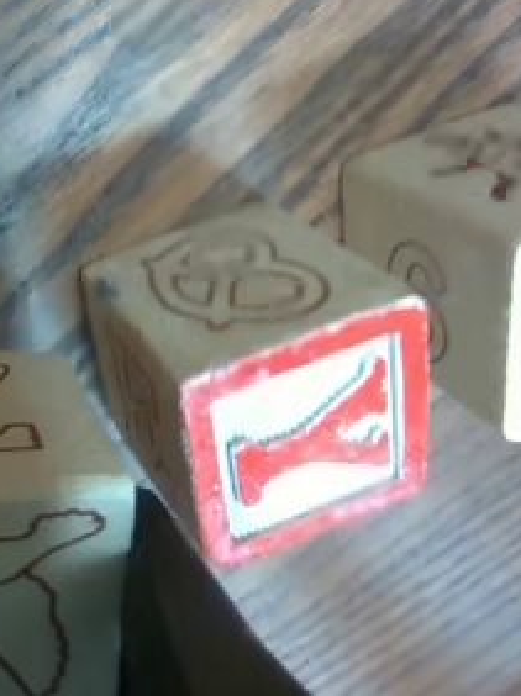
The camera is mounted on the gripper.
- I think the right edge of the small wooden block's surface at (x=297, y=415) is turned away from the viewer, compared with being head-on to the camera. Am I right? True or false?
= True.
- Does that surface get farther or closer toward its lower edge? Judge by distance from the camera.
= Farther.
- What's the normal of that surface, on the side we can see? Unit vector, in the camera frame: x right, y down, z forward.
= [0.49, 0.47, -0.74]
